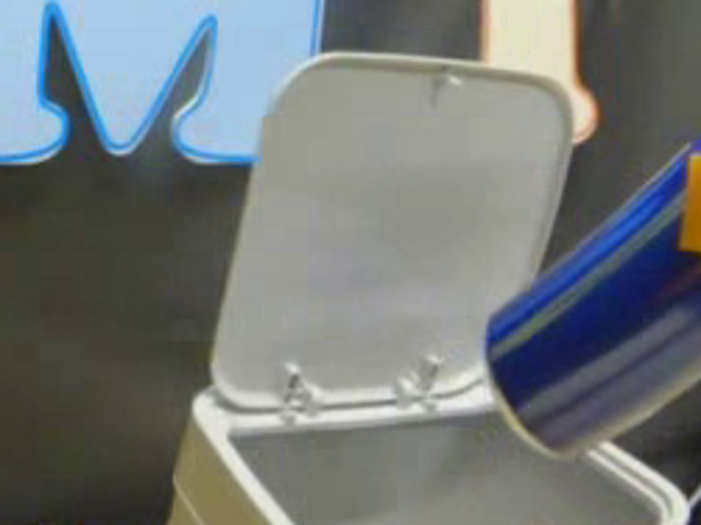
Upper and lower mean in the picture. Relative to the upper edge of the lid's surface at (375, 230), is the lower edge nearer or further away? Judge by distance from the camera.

further away

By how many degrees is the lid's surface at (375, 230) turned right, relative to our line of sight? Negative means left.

36

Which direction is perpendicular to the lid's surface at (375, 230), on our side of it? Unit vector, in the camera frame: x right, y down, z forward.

(0.53, 0.33, -0.78)

